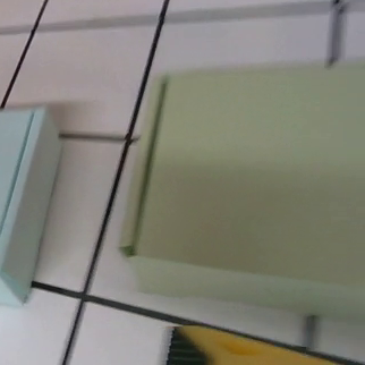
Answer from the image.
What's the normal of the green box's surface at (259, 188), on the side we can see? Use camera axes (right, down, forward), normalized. [-0.09, -0.48, -0.87]
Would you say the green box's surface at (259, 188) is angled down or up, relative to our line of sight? up
